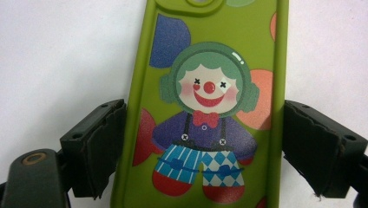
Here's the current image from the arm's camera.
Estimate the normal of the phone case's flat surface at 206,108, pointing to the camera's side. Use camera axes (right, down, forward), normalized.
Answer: (-0.03, -0.18, -0.98)
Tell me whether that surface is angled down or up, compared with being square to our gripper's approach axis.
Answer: up
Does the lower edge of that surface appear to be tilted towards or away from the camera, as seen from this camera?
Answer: towards
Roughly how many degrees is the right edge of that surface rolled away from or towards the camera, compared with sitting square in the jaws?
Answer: 2 deg towards
